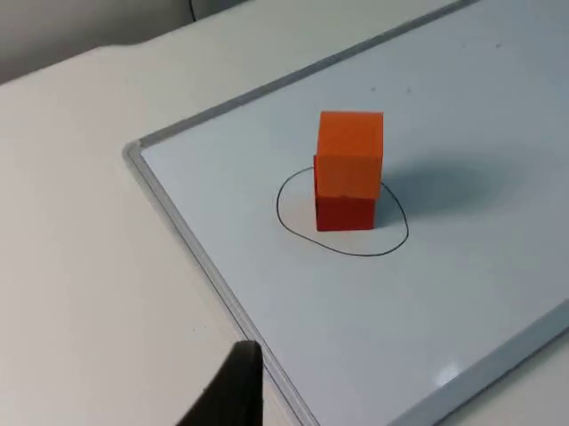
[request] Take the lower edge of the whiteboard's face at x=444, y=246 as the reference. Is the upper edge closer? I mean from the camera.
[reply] no
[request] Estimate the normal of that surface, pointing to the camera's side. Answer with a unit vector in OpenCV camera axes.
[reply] x=-0.09, y=-0.66, z=-0.75
